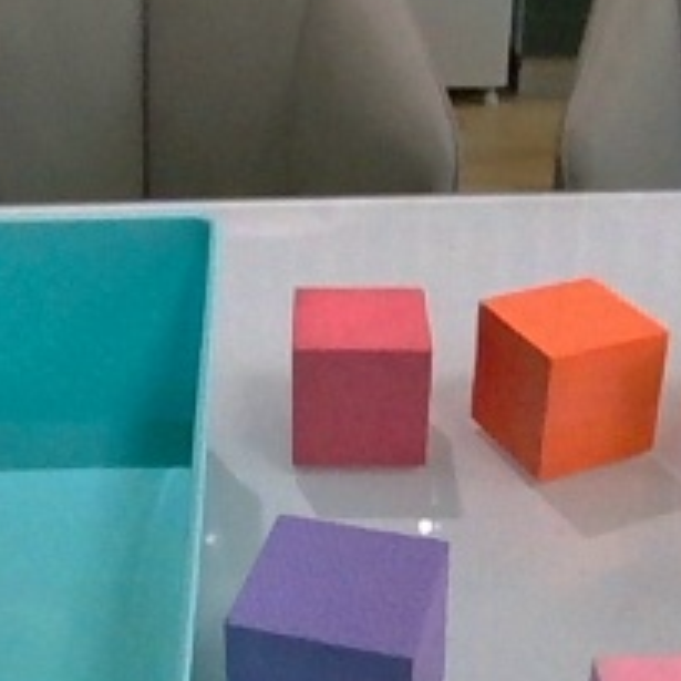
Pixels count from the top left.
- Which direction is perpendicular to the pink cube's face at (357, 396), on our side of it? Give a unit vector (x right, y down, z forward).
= [0.03, 0.49, -0.87]
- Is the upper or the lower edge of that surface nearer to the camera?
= Upper.
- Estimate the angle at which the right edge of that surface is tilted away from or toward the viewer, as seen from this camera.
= 3° away.
